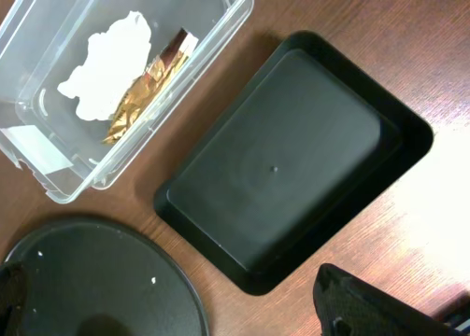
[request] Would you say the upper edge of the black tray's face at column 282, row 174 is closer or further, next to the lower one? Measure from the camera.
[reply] closer
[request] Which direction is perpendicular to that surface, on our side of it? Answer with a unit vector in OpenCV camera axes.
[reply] [-0.05, 0.16, -0.99]
